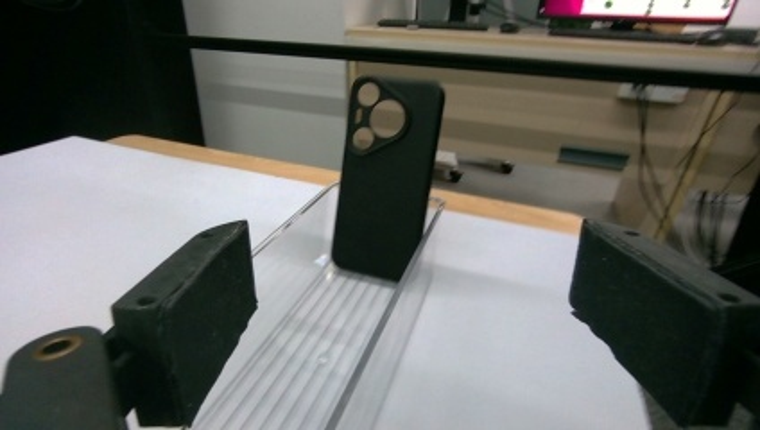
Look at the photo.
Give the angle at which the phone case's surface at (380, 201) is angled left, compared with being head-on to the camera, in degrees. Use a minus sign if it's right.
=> 16
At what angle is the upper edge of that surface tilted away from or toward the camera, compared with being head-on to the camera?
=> toward by 6°
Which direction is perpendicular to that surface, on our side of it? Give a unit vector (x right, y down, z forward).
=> x=-0.28, y=0.14, z=-0.95
